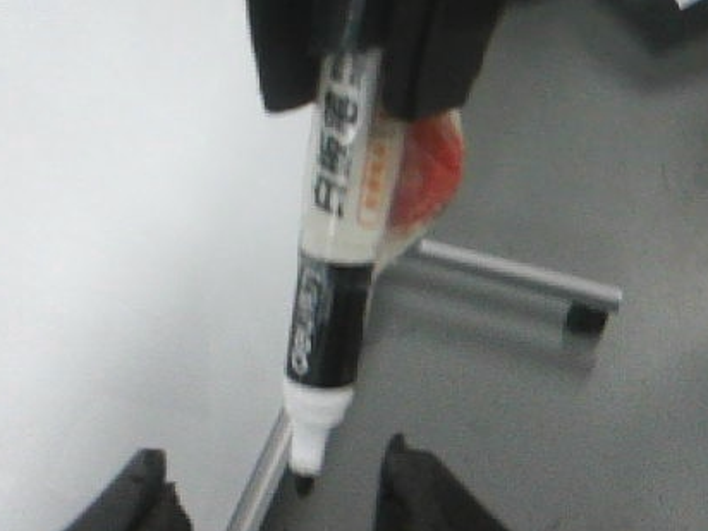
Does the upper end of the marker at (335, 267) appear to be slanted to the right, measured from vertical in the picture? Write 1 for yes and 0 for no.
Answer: 1
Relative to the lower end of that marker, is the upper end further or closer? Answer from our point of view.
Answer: closer
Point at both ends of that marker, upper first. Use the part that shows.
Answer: (367, 50) and (305, 477)
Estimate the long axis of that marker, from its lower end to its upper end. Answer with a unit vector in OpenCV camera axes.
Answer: [0.13, -0.81, -0.57]
